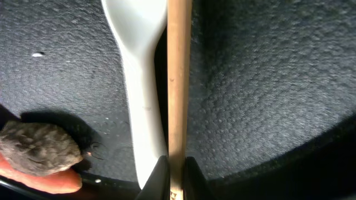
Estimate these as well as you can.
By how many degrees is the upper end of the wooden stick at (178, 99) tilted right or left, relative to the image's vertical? 1 degree right.
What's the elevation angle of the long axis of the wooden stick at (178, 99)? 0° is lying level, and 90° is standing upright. 10 degrees.
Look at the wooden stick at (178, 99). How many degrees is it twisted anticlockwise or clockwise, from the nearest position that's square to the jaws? 0 degrees.
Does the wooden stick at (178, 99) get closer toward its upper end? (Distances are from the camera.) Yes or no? Yes.
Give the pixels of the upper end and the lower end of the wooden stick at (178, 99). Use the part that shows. (179, 0) and (176, 199)
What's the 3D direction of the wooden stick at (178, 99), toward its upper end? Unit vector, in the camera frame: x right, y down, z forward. (0.01, -0.92, -0.38)
